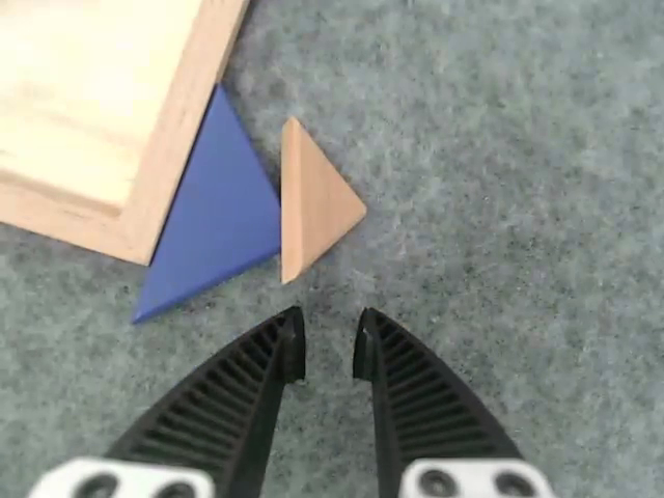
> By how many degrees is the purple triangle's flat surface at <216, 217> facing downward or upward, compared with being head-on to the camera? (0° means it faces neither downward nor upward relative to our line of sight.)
7° up
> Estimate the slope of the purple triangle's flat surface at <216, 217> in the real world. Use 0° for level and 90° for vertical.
2°
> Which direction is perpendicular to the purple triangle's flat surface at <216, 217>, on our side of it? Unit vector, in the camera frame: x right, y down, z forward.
x=0.16, y=-0.05, z=-0.99
